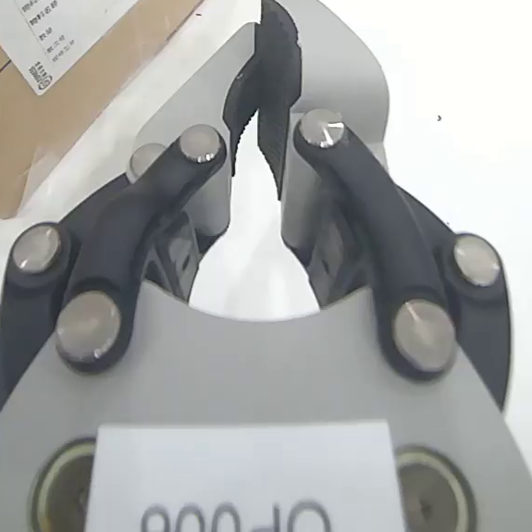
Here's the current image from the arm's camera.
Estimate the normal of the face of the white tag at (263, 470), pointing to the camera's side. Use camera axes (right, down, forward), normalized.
(0.02, -0.47, -0.88)
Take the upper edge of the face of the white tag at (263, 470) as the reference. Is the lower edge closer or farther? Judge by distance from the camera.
closer
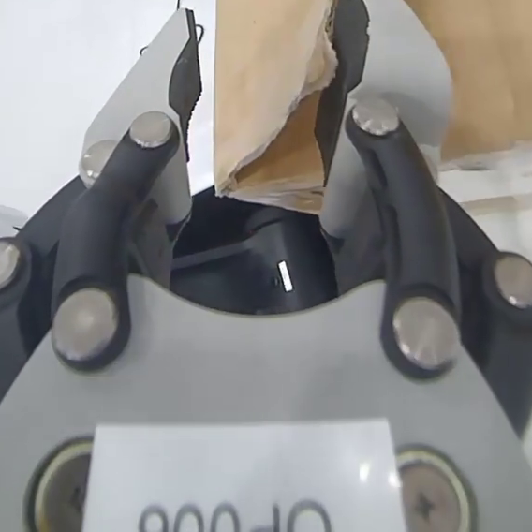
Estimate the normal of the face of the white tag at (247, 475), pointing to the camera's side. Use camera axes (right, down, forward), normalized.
(-0.01, -0.31, -0.95)
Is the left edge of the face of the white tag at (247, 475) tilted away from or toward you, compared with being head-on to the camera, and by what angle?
2° away
